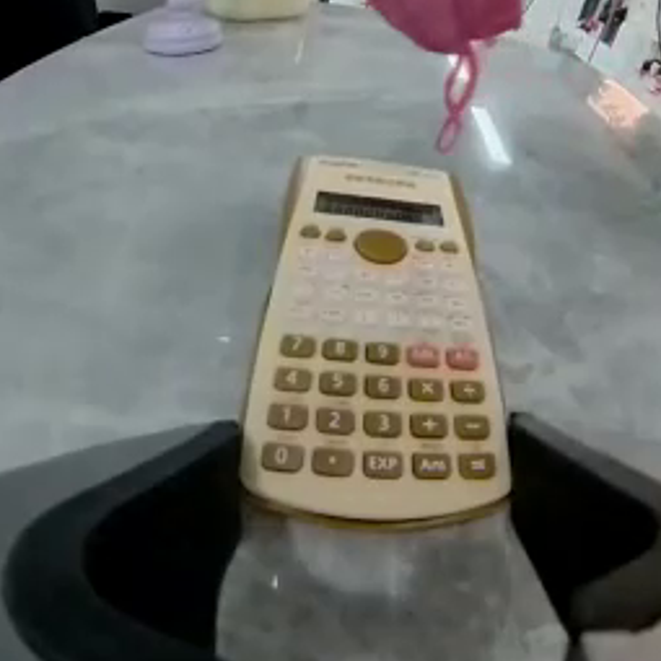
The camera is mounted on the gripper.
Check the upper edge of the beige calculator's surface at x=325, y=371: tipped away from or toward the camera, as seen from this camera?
away
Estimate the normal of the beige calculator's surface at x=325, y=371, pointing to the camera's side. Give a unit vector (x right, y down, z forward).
x=0.07, y=-0.55, z=-0.83
